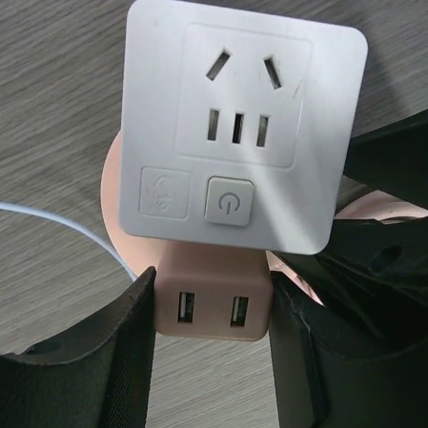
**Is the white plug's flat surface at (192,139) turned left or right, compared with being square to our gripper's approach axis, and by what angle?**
Right by 1°

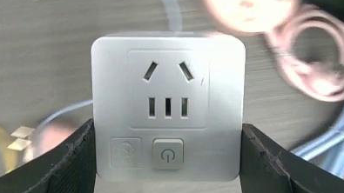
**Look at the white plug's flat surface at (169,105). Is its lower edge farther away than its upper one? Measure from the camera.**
Yep

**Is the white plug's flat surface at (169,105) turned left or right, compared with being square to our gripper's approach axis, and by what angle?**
Left by 6°

